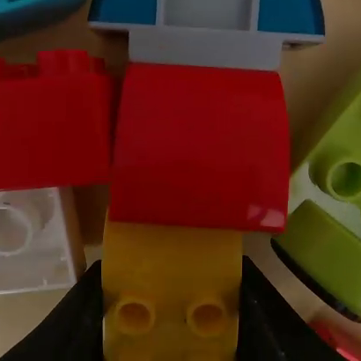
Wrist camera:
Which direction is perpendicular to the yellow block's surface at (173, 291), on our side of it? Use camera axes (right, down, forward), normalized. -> x=0.03, y=0.14, z=-0.99
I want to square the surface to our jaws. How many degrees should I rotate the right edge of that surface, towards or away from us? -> turn it 1 degree towards us
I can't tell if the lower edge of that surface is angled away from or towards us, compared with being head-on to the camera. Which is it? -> away from us
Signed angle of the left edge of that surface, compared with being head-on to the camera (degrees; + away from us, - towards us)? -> -1
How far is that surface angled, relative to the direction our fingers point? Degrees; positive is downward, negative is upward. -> -23
